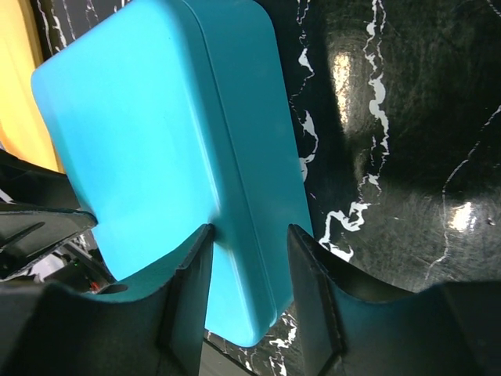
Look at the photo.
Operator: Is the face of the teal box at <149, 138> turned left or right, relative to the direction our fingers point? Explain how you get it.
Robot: Normal (right, down, forward): x=-0.61, y=0.37, z=-0.70
Fingers: x=0.00, y=-0.76, z=0.65
Result: Left.
